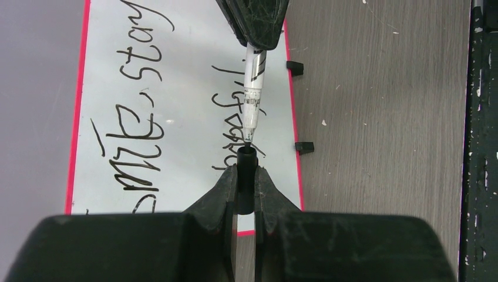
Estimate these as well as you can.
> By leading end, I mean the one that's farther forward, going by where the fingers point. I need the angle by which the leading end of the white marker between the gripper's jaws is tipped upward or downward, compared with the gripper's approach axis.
Upward by 59°.
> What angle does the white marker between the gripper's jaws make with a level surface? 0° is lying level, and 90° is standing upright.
27°.
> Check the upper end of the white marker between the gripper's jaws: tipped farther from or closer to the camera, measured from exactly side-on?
Closer to the camera.
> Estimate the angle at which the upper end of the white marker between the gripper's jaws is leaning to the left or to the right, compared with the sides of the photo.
To the right by 5°.
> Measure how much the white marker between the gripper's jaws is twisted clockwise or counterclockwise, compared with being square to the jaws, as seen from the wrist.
Clockwise by 6°.
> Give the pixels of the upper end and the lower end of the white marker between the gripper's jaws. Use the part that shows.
(x=256, y=44) and (x=248, y=142)
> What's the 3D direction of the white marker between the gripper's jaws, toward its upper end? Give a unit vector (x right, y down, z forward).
x=0.08, y=-0.94, z=-0.32
